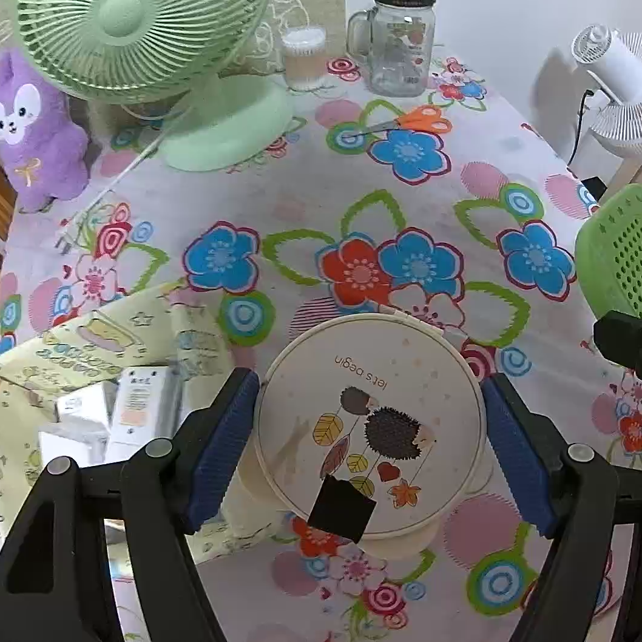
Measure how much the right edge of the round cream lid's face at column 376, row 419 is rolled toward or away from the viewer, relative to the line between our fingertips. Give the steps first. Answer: Normal (right, down, forward): [-0.11, -0.22, -0.97]
Line between the fingertips: [0.99, 0.01, -0.11]
Result: 1° toward.
